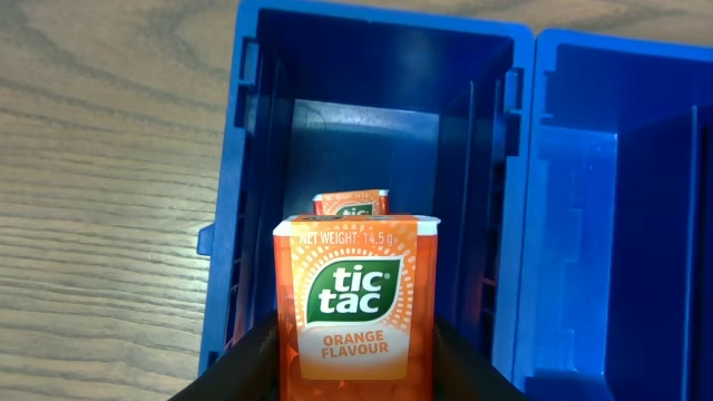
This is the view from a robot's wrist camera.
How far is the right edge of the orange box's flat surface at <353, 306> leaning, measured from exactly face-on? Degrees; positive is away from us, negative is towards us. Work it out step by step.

Normal (right, down, forward): (0.08, 0.02, -1.00)
Result: 4

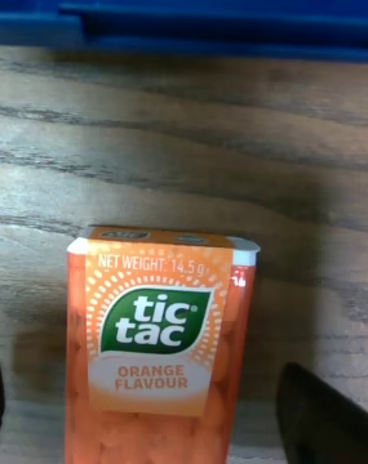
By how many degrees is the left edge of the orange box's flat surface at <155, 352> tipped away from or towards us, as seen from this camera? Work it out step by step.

Normal (right, down, forward): (0.10, 0.19, -0.98)
Result: 2° towards

